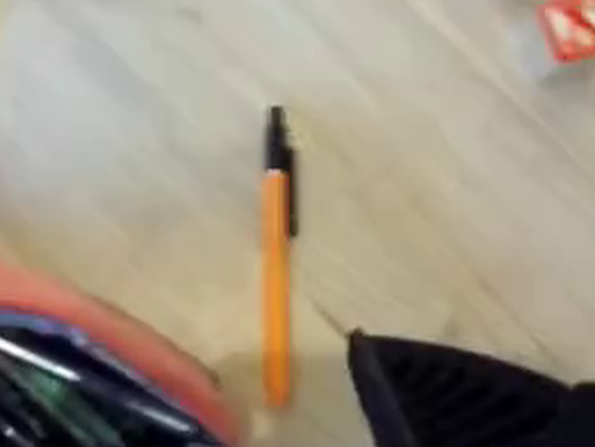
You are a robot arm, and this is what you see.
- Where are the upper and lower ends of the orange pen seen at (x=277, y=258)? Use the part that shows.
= (x=278, y=108) and (x=276, y=407)
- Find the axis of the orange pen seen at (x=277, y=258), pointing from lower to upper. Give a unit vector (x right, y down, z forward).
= (0.00, -0.99, 0.15)
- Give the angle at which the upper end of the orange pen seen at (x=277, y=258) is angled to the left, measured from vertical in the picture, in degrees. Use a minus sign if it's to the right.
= 0
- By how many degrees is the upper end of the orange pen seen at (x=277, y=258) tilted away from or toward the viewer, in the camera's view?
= 6 degrees away from the viewer
